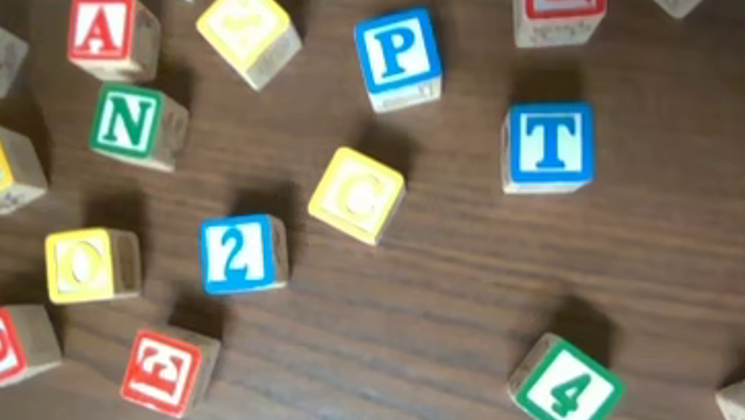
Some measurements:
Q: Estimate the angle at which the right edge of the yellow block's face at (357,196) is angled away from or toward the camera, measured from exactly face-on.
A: 7° toward
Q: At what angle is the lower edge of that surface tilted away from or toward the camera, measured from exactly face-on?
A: 7° toward
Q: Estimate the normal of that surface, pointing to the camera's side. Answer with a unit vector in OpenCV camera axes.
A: [-0.09, -0.10, -0.99]
